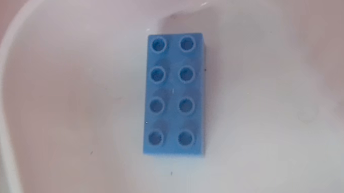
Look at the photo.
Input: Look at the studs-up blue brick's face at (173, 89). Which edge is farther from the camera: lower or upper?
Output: upper
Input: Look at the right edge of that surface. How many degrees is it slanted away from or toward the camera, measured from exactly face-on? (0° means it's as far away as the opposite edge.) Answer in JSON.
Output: {"direction": "toward", "degrees": 9}
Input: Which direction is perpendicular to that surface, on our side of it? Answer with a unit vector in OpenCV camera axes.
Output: [-0.16, -0.20, -0.97]
